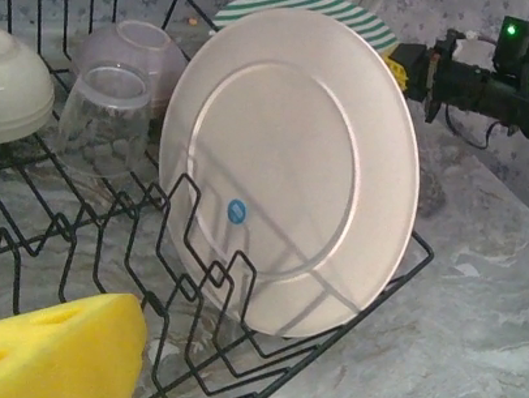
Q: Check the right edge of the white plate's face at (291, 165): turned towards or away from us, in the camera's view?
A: towards
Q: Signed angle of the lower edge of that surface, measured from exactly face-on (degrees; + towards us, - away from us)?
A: -2
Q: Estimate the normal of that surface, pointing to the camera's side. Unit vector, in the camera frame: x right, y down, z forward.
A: x=-0.65, y=0.09, z=-0.75
